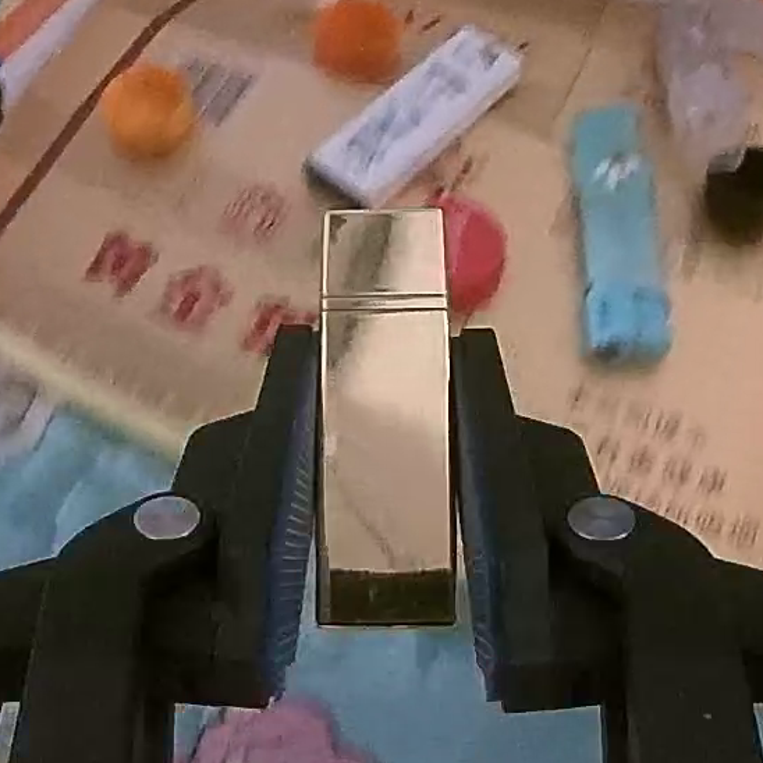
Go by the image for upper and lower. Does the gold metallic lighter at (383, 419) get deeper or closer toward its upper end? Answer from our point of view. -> Deeper.
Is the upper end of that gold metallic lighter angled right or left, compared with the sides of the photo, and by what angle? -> Left by 1°.
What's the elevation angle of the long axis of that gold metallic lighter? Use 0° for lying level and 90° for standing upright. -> 11°.
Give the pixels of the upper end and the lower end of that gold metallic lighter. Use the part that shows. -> (379, 210) and (388, 626)
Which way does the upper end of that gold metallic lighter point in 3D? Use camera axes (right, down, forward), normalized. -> x=-0.02, y=-0.96, z=0.28
